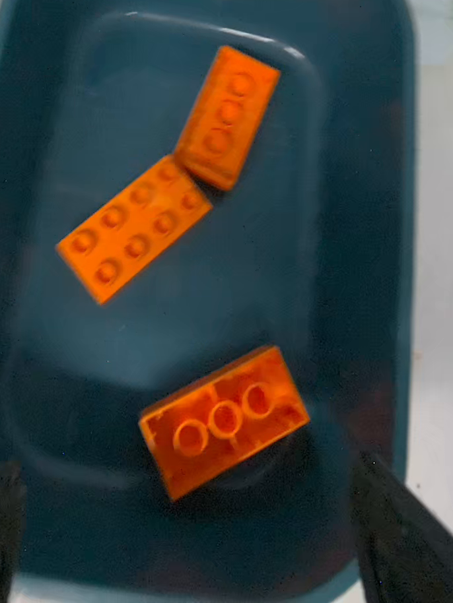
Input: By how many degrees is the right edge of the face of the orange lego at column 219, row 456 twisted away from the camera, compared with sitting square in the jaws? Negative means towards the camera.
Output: 4
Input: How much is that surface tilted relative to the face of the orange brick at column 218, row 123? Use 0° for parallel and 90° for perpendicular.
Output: 3°
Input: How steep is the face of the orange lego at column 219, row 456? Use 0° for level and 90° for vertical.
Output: 4°
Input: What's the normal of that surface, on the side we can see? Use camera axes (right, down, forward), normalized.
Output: x=0.18, y=-0.02, z=-0.98
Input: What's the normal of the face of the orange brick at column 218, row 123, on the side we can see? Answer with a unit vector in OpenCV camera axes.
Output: x=0.17, y=-0.07, z=-0.98
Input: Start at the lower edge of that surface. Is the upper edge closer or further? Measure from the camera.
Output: Further
